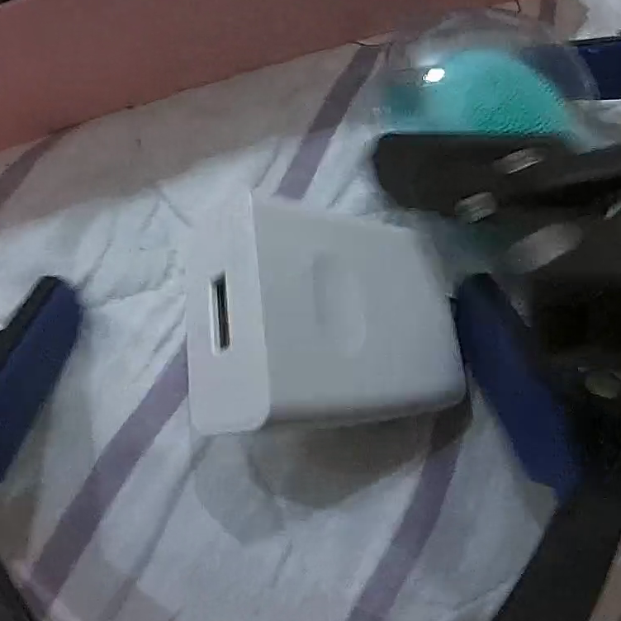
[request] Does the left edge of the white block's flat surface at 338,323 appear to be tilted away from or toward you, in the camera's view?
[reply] toward
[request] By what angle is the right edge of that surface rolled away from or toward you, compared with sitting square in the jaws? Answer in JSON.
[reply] {"direction": "away", "degrees": 33}
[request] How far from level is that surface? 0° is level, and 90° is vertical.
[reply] 32 degrees
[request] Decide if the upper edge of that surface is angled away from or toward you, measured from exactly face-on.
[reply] away
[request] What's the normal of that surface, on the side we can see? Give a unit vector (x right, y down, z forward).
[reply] x=0.62, y=-0.22, z=-0.75
